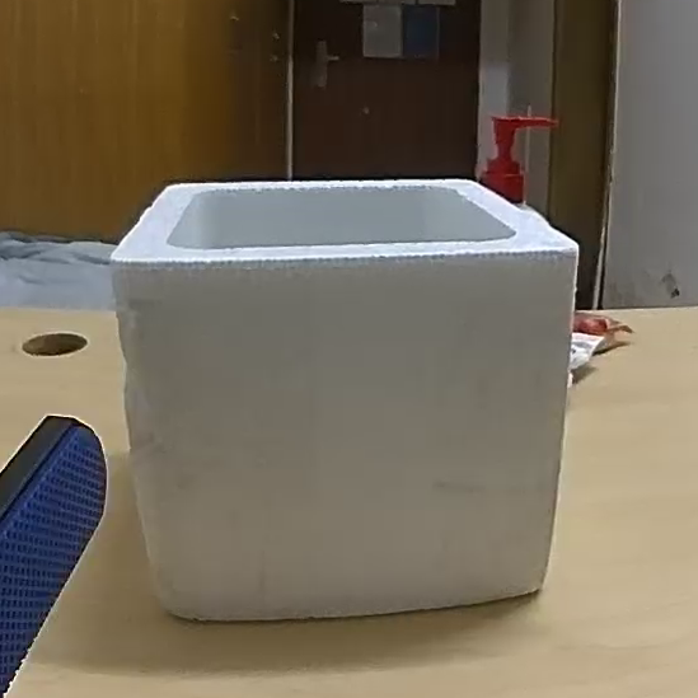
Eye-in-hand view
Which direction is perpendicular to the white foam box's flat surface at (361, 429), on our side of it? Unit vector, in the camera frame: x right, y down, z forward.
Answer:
[0.10, 0.35, -0.93]
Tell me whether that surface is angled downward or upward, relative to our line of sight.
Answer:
Down.
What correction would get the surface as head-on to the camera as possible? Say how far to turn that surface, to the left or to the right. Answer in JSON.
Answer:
{"turn": "left", "degrees": 7}
